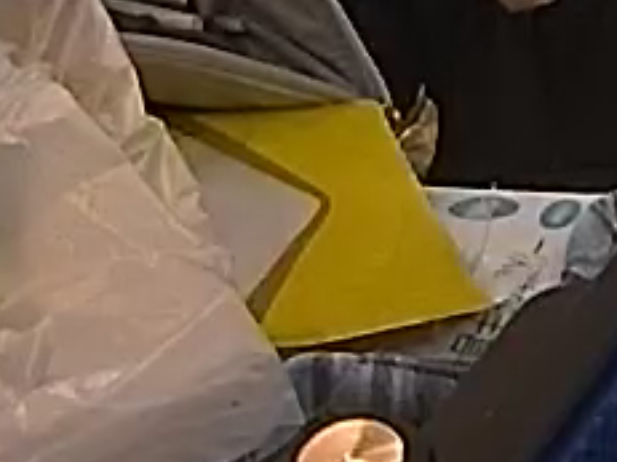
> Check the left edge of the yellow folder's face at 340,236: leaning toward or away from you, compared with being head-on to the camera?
Away.
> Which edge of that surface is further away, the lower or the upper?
Upper.
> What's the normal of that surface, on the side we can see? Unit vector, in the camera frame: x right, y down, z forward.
(-0.10, -0.91, -0.41)
